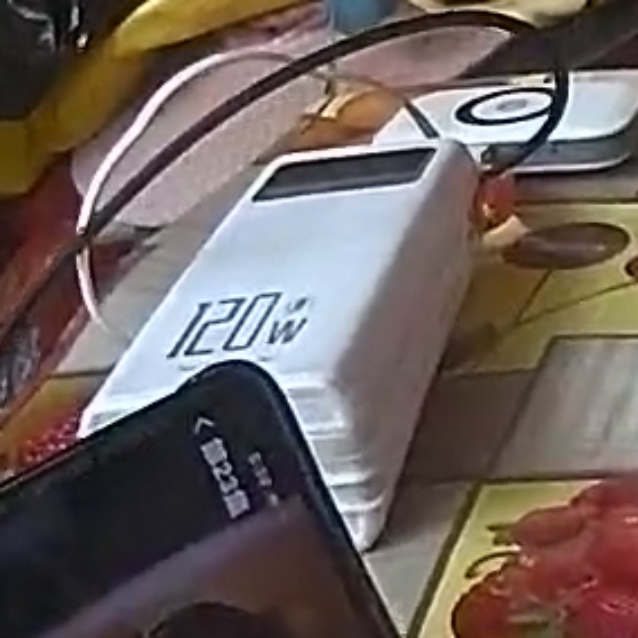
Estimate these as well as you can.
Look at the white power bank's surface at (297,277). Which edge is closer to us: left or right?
right
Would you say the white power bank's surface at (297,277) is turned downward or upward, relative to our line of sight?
up
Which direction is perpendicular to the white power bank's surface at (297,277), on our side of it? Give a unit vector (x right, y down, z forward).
[-0.21, -0.90, -0.39]
